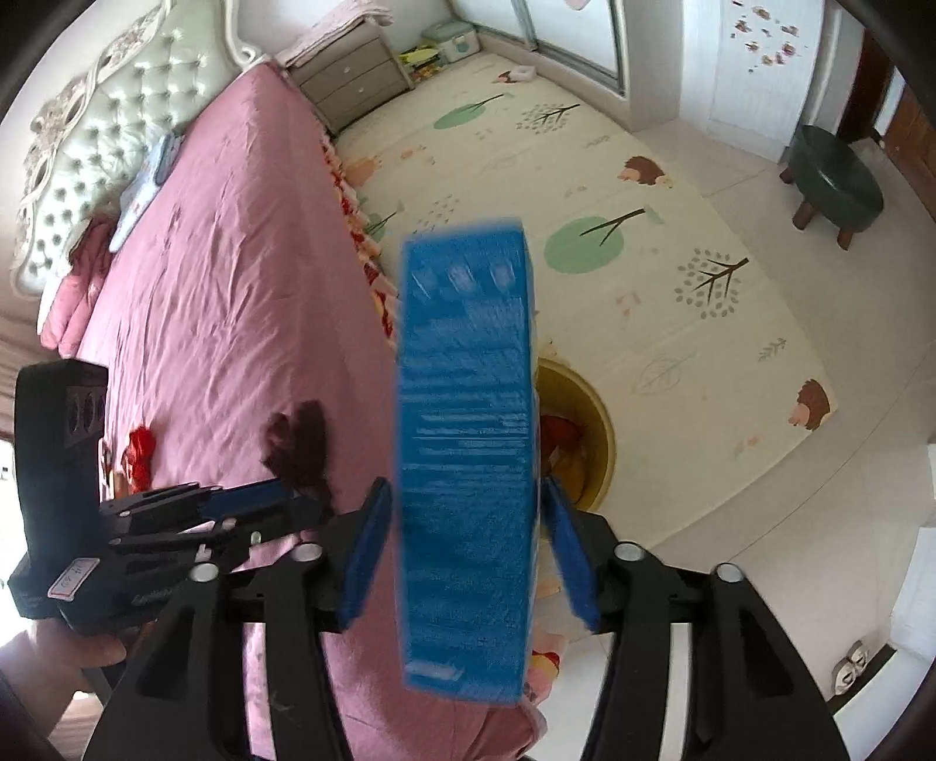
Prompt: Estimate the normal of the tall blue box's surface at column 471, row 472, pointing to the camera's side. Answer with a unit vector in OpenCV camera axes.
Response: (-0.27, -0.12, -0.96)

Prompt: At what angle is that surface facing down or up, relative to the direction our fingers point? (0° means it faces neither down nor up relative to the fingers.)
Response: up by 20°

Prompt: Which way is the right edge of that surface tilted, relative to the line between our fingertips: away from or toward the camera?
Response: toward

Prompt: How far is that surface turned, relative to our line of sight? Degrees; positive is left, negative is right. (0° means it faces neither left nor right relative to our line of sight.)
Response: 15

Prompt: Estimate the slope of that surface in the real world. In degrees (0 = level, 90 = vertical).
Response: 7°

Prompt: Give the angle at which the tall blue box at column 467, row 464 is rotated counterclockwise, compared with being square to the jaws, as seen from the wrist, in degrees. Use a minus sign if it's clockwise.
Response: 1

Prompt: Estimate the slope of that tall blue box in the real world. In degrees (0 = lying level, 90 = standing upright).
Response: 7°

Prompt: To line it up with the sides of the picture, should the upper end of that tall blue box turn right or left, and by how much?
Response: turn it right by 1°

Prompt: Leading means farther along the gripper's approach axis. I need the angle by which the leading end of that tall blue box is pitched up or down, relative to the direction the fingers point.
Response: up by 70°

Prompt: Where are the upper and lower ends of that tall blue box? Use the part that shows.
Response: column 464, row 220 and column 469, row 705

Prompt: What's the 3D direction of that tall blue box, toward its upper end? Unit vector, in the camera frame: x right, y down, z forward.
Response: (-0.01, -0.99, 0.12)

